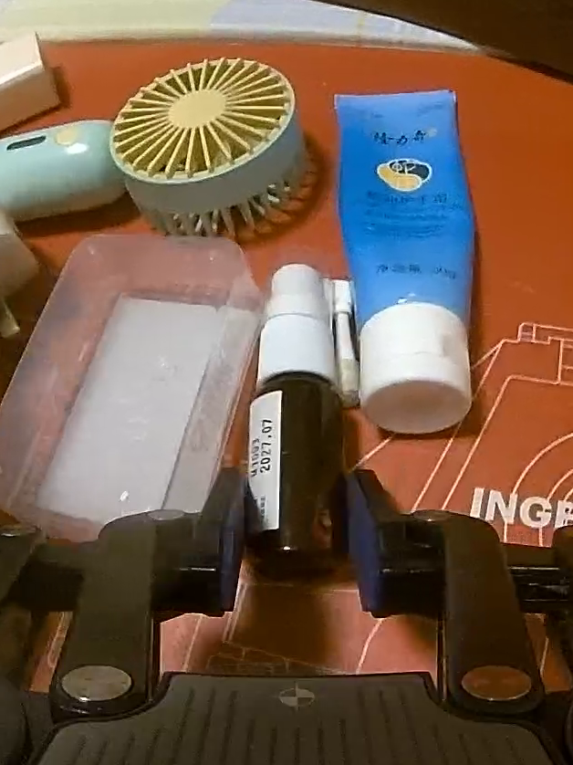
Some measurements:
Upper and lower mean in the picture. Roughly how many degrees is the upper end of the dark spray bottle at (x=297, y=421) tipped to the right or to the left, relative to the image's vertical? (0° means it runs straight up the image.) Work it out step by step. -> Ends: upper (x=297, y=264); lower (x=298, y=577)
Result: 0 deg
